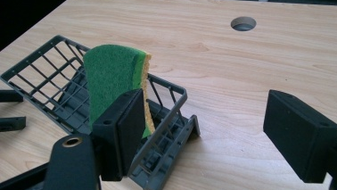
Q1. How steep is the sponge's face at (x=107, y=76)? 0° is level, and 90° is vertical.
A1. 43 degrees

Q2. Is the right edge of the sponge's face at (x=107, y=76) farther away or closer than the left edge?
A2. closer

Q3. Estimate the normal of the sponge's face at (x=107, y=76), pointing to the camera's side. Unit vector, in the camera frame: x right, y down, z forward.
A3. x=-0.56, y=0.08, z=-0.83

